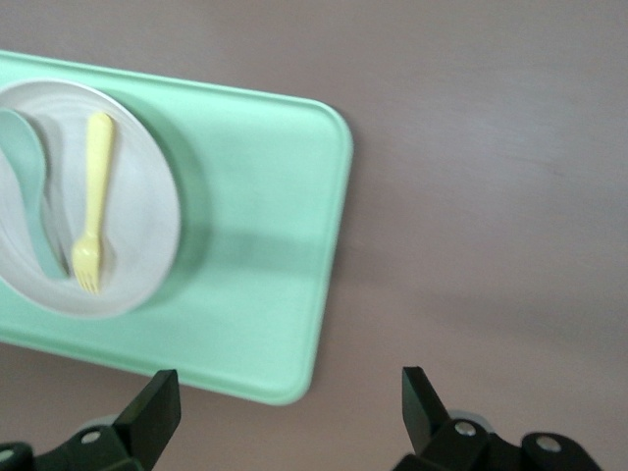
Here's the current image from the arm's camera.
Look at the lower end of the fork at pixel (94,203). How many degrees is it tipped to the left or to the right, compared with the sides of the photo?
6° left
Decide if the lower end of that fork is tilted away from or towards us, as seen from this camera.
away
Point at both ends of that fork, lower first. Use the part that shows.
(84,293) and (104,112)
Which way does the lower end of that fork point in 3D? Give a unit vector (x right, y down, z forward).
[-0.24, 0.94, 0.24]
